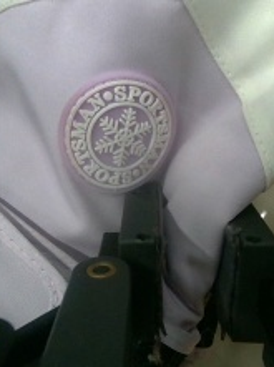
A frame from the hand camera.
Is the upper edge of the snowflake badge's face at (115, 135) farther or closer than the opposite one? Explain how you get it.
Normal (right, down, forward): x=0.16, y=0.39, z=-0.91
Result: closer

